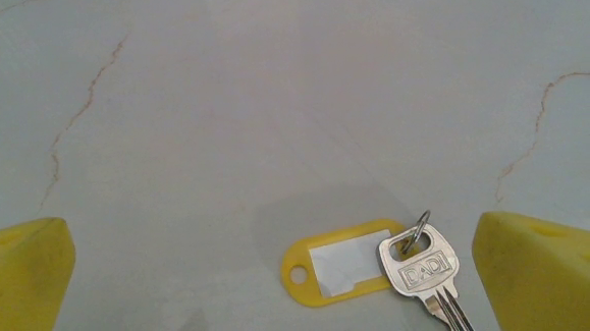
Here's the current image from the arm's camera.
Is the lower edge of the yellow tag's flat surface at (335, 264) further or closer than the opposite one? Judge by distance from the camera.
closer
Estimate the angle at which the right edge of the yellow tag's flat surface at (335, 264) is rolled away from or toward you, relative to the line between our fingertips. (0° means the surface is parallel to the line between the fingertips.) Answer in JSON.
{"direction": "toward", "degrees": 5}
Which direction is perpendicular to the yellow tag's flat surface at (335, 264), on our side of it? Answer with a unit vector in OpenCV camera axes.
(-0.04, -0.43, -0.90)
